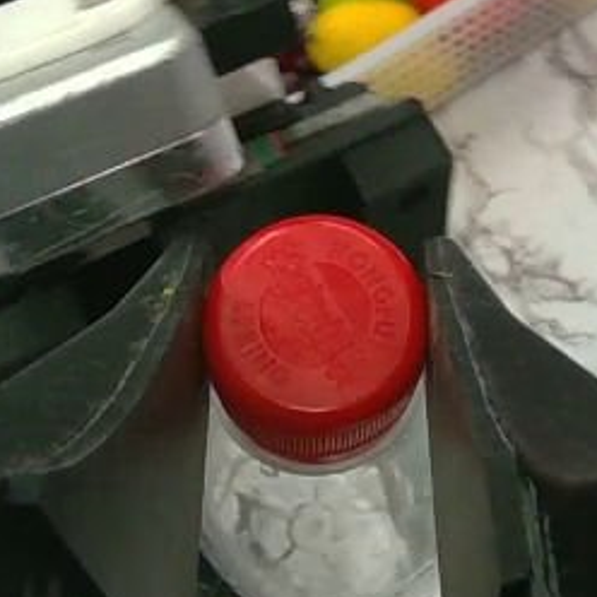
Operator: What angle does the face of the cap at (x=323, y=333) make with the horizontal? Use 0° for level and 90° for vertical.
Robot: 22 degrees
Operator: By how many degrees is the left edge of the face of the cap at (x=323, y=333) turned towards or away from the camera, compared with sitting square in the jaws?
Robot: 3 degrees towards
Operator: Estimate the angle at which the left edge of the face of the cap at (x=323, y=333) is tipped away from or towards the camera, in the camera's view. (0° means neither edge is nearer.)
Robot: 1 degree towards
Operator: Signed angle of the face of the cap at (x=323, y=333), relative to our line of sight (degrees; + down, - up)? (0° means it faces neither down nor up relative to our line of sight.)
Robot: -19
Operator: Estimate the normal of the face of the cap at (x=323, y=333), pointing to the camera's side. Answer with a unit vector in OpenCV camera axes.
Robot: (-0.01, -0.37, -0.93)
